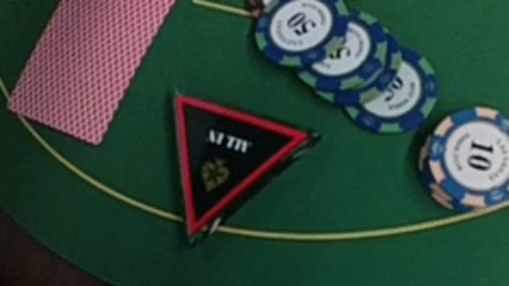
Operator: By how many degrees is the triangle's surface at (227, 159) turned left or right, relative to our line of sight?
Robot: 17 degrees left
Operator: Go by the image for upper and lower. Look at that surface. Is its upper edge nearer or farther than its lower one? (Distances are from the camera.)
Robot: farther
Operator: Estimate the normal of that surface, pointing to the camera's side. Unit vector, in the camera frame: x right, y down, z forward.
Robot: x=-0.23, y=-0.26, z=-0.94
